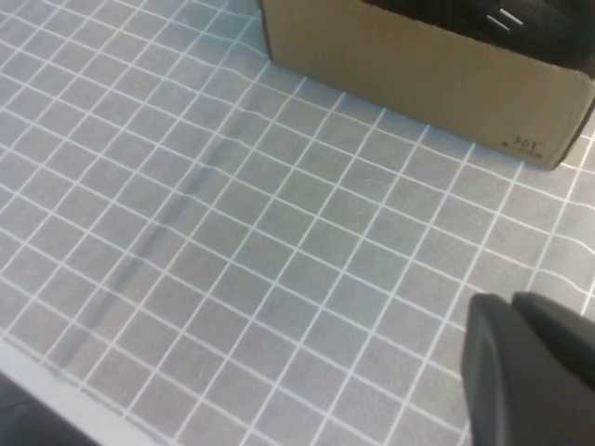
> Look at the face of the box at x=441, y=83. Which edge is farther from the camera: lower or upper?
Lower.
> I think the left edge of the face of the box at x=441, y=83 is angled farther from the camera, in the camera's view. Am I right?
Yes.
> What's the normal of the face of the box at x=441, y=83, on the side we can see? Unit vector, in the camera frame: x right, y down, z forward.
(-0.49, 0.81, -0.31)
